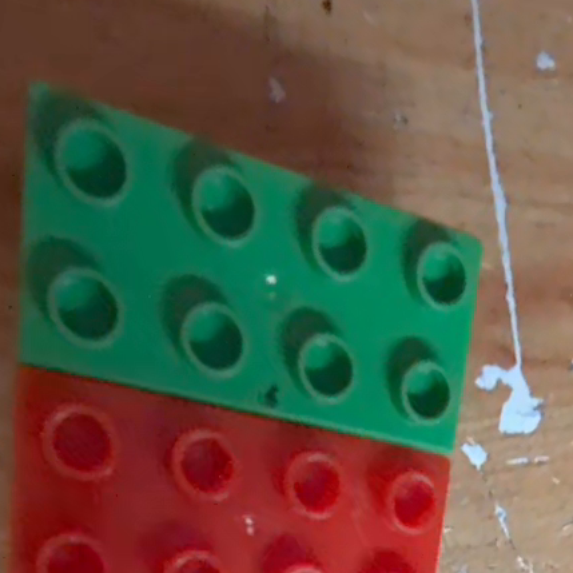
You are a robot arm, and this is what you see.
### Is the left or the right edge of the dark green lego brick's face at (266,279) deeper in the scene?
Right

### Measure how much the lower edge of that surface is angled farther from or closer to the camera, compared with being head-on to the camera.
Closer by 7°

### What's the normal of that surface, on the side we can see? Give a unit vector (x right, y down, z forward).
x=0.25, y=-0.11, z=-0.96

